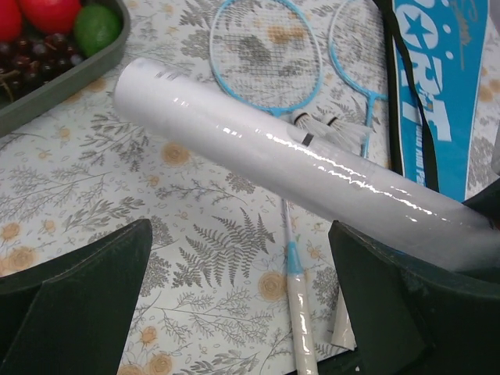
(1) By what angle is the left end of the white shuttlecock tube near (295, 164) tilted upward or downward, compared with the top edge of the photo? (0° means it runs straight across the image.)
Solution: upward by 26 degrees
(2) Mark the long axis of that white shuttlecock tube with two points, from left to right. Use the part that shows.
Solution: (118, 78) and (498, 263)
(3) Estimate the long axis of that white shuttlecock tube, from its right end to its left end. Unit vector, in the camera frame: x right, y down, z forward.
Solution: (-0.89, -0.45, 0.07)
